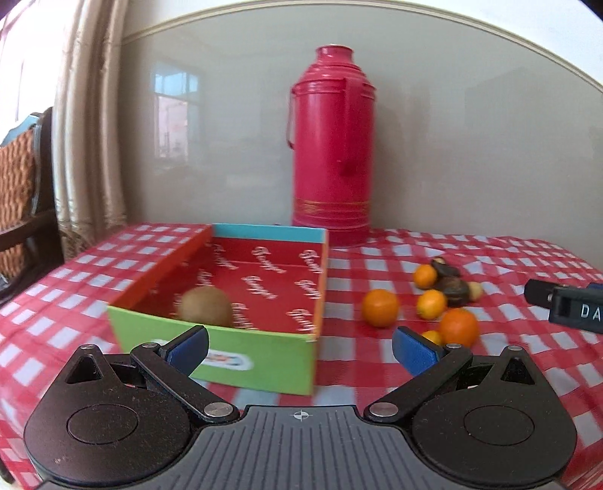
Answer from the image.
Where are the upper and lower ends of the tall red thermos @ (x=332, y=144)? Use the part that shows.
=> (x=334, y=44) and (x=329, y=245)
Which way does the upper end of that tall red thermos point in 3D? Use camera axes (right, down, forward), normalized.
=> (0.01, -0.93, -0.37)
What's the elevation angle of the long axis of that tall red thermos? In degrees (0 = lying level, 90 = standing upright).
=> 88°
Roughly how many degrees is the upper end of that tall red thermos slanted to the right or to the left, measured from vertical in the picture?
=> 1° to the right
